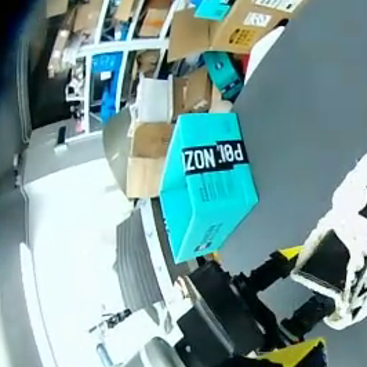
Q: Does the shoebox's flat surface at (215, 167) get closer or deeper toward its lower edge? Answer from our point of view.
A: closer
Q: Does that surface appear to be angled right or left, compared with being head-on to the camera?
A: right
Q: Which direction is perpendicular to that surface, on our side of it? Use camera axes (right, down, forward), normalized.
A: (0.18, -0.45, -0.87)
